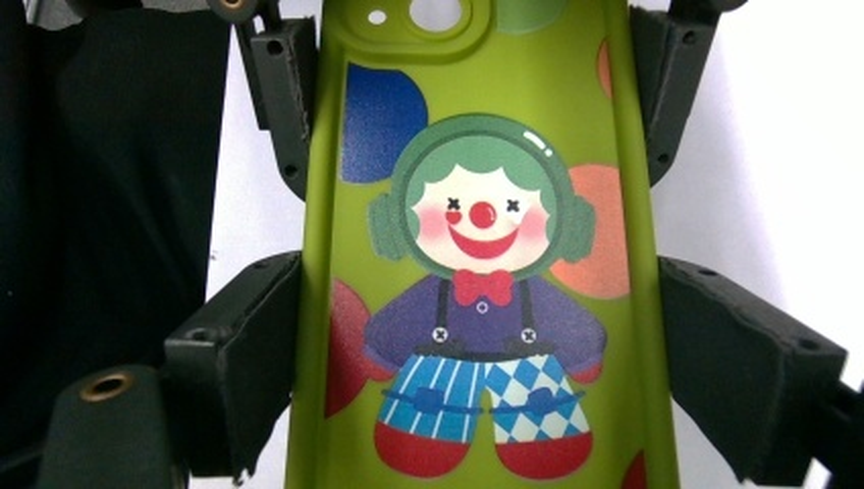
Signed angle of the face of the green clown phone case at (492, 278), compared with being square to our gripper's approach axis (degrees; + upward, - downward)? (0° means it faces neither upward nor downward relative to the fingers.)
30
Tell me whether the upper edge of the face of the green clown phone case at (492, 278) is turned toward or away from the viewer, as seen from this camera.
away
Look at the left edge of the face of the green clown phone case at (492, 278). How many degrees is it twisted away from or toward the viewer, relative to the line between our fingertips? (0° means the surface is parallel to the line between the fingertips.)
1° toward
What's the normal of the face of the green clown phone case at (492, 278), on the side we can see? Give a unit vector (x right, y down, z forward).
[0.02, -0.21, -0.98]
